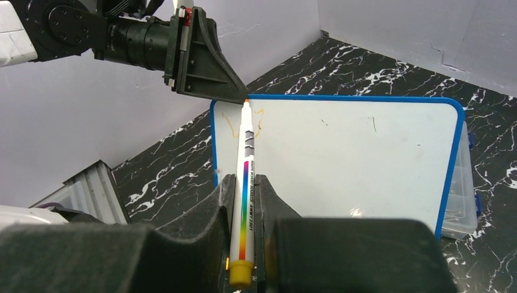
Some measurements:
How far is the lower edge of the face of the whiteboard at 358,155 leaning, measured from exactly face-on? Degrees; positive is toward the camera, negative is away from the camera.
-5
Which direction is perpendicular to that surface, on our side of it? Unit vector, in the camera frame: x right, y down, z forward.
x=-0.29, y=0.05, z=-0.96
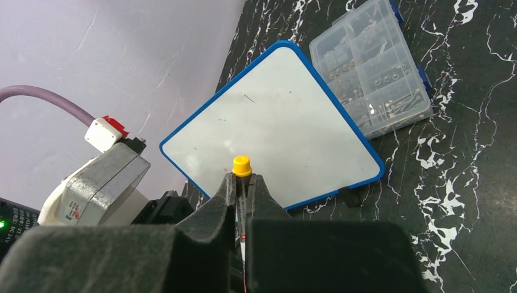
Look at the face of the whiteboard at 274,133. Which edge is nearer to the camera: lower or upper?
upper
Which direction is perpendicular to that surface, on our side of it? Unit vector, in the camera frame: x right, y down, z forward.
x=-0.33, y=0.58, z=-0.75
